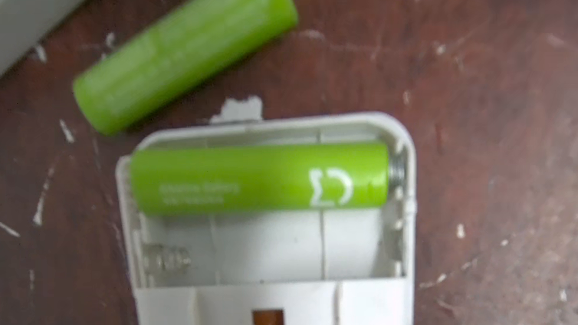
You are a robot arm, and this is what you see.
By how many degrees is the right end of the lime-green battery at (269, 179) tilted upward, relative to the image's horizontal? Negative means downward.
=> 2
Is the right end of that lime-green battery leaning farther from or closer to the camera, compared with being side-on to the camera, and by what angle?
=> closer to the camera by 7 deg
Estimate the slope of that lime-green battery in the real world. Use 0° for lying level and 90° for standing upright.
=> 8 deg
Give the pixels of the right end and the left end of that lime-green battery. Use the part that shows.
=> (403, 175) and (131, 183)
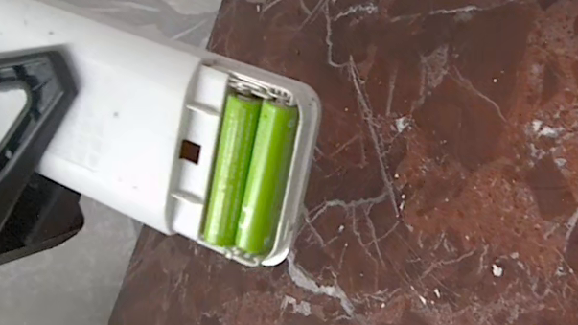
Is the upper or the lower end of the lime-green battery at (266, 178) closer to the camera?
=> the upper end
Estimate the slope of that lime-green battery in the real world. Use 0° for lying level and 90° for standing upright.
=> 12 deg
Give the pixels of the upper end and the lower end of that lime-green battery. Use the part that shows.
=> (281, 104) and (250, 255)
